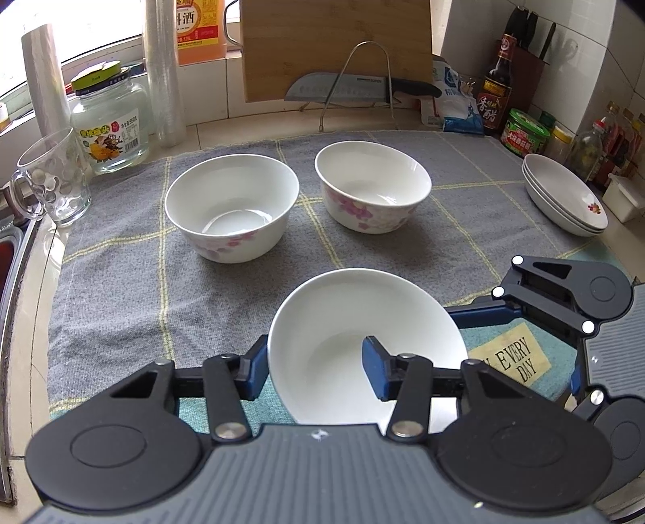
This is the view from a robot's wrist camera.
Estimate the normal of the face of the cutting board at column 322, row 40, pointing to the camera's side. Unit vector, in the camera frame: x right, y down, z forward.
x=0.46, y=0.45, z=-0.76
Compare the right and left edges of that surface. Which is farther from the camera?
Right
